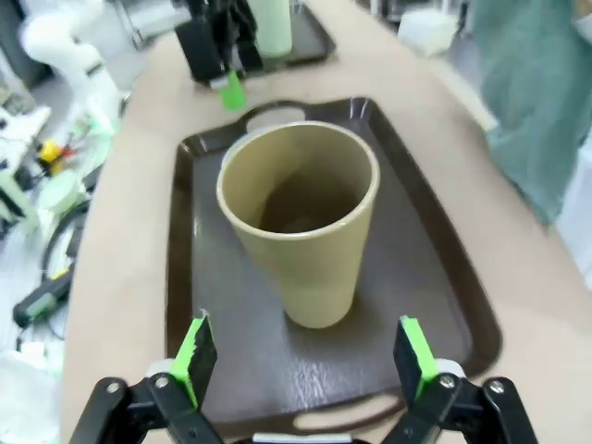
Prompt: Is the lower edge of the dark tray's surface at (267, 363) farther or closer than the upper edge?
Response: Closer.

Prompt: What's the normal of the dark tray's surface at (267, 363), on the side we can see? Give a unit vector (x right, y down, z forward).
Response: x=-0.15, y=-0.59, z=-0.79

